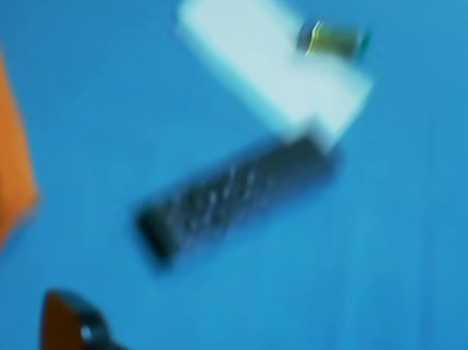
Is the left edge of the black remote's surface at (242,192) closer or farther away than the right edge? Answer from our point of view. Closer.
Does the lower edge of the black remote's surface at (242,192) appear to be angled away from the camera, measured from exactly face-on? No.
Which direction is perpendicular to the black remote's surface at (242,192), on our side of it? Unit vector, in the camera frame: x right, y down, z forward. x=0.58, y=-0.50, z=-0.64
